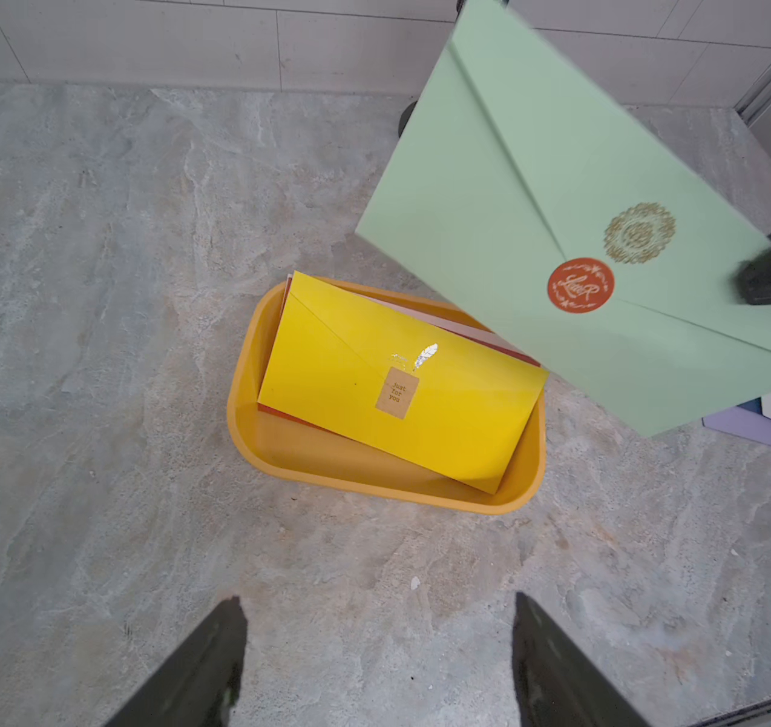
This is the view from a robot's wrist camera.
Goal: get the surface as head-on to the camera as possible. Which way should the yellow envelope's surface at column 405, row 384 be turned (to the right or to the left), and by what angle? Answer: 0°.
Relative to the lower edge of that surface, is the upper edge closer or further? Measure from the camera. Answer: Closer.
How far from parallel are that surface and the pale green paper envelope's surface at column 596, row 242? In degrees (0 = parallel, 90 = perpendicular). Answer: 35°.
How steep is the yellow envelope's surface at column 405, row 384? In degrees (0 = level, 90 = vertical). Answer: 39°.
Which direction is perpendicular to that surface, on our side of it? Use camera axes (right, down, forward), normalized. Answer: x=-0.04, y=0.20, z=-0.98
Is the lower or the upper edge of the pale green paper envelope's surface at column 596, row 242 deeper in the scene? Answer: Lower.
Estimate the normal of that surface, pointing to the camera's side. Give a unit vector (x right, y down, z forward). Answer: x=-0.27, y=0.67, z=-0.69
